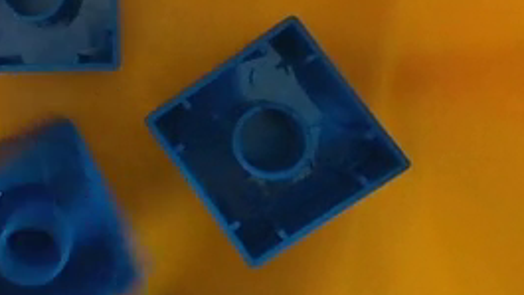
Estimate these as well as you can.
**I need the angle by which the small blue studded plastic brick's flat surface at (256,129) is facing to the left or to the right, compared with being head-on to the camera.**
3° right

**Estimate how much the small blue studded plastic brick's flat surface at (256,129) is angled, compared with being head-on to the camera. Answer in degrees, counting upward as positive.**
-6

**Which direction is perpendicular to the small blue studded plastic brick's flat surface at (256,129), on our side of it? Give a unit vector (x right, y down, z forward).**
[0.05, 0.13, -0.99]

